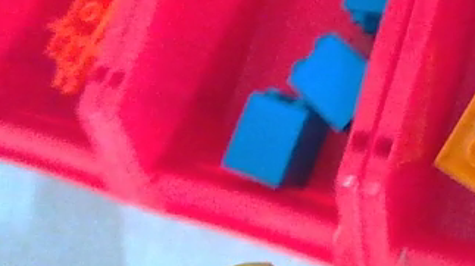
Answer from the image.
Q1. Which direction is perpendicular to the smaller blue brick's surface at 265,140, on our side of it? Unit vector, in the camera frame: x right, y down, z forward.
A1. x=-0.50, y=-0.16, z=-0.85

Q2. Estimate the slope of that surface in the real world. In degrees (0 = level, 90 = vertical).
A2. 1°

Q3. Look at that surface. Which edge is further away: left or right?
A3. left

